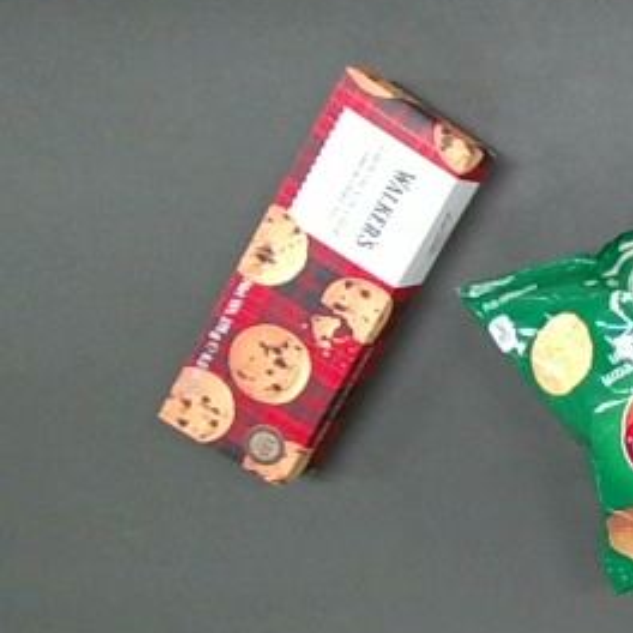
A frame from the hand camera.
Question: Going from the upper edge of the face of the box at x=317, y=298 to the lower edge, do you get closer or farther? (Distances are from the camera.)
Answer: Farther.

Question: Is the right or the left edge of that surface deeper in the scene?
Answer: Left.

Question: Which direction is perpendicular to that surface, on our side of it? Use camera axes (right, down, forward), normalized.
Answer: x=-0.39, y=0.16, z=-0.91

